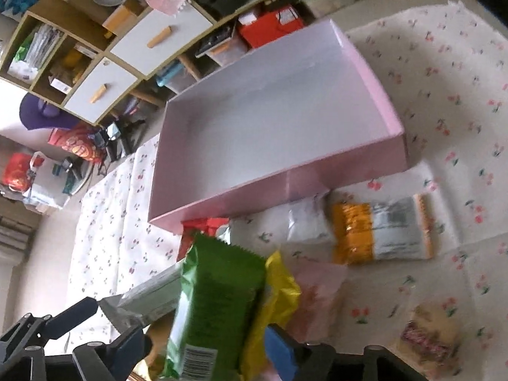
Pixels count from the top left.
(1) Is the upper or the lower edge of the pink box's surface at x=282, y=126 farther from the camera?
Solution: The upper edge.
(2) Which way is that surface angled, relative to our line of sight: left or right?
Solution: Left.
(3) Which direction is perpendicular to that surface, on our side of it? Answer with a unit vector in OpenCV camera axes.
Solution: (-0.51, -0.43, -0.74)
